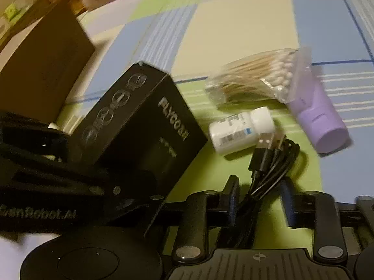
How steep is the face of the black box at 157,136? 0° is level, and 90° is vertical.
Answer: 79°
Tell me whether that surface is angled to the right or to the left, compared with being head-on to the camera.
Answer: to the right
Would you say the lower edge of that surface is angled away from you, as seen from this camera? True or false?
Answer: true
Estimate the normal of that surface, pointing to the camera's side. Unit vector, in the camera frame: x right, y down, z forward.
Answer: (0.62, 0.29, -0.73)
